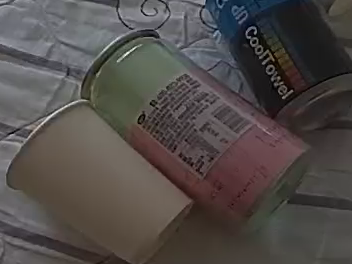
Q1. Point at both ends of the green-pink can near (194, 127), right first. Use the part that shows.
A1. (288, 198) and (104, 50)

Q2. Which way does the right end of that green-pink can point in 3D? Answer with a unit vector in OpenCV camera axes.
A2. (0.70, 0.63, -0.34)

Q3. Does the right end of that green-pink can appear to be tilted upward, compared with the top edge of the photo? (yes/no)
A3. no

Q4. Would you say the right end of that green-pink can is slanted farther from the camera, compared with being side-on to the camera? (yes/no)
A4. no

